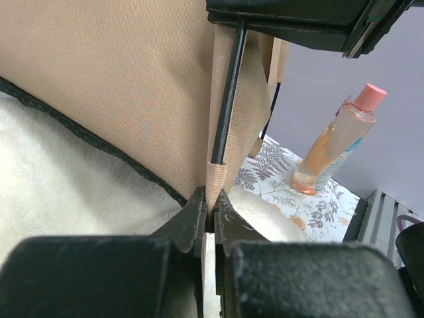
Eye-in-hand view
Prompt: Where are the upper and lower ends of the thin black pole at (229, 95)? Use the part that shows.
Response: (243, 18) and (216, 164)

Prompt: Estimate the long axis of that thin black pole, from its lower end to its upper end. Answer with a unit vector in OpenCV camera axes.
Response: [0.18, -0.98, 0.11]

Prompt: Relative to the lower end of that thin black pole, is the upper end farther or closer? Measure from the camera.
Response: Farther

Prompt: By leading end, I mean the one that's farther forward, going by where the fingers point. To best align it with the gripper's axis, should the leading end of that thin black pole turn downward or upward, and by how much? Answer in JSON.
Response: {"turn": "down", "degrees": 35}

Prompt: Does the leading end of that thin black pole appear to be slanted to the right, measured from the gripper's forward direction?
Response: Yes

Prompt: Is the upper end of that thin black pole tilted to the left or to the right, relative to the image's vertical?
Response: Right

